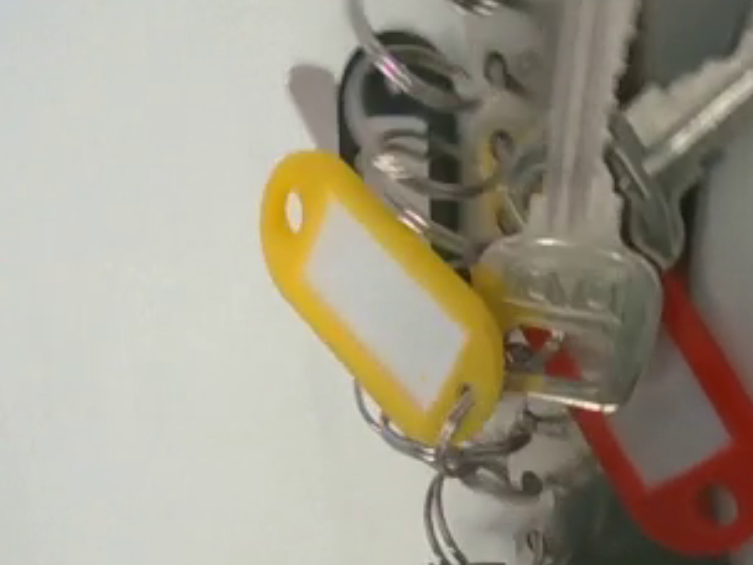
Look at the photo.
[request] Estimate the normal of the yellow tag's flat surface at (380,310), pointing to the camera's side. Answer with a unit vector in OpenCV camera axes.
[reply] (-0.71, 0.08, -0.70)
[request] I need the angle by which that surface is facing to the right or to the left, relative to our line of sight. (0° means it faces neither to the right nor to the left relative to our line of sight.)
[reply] 46° left
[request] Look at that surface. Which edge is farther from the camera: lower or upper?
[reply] lower
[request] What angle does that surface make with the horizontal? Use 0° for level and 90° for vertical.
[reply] 7°
